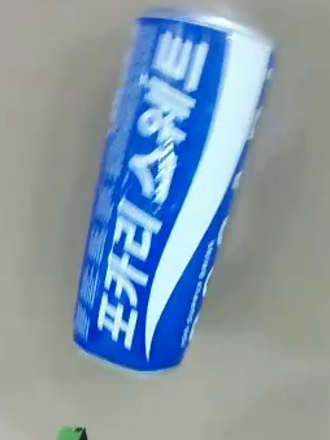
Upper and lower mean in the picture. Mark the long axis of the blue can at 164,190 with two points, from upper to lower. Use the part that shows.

208,14 and 125,367

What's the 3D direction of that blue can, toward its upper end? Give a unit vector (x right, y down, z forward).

[0.22, -0.94, -0.27]

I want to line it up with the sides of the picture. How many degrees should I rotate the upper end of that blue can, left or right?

Turn it left by 13 degrees

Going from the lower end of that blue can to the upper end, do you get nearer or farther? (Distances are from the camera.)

Nearer

